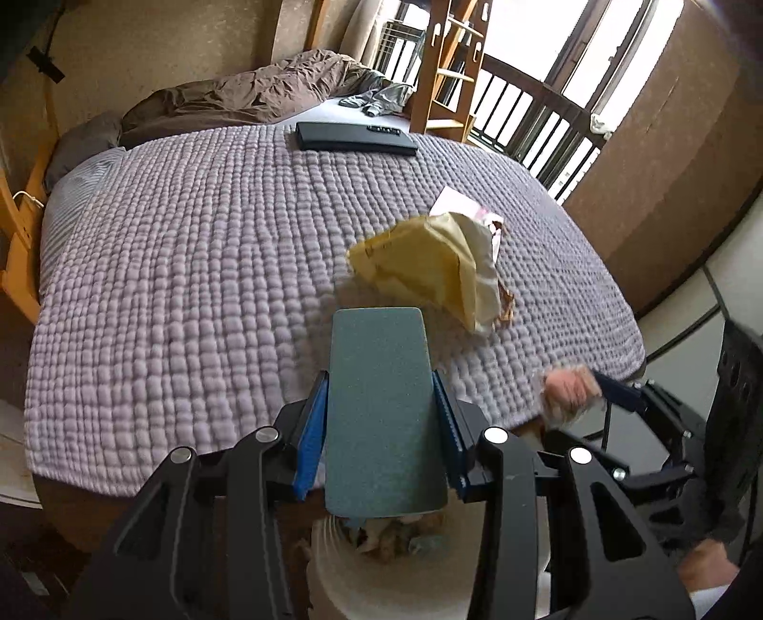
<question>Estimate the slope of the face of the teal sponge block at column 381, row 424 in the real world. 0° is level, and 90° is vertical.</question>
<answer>15 deg.</answer>
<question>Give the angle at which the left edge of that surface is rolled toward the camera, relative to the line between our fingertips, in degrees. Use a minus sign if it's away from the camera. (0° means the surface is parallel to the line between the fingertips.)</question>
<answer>-1</answer>
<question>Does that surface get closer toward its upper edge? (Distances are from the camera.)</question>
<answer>No.</answer>
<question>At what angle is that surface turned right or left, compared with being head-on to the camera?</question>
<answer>0 deg.</answer>
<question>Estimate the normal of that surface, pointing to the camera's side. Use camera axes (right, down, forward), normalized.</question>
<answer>[0.01, -0.61, -0.79]</answer>
